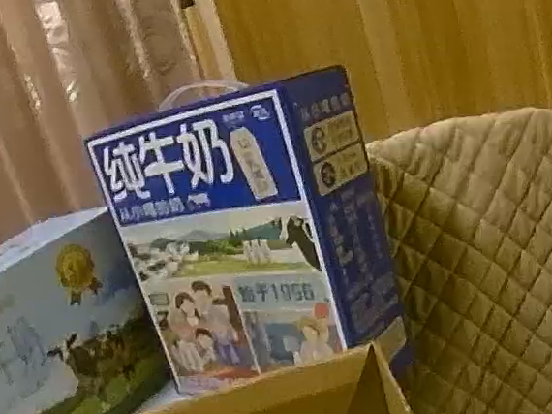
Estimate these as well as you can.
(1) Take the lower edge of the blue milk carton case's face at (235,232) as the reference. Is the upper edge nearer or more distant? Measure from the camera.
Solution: nearer
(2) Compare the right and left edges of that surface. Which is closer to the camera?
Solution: the right edge
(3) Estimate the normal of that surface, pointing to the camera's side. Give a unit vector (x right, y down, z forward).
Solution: x=-0.54, y=0.32, z=-0.78
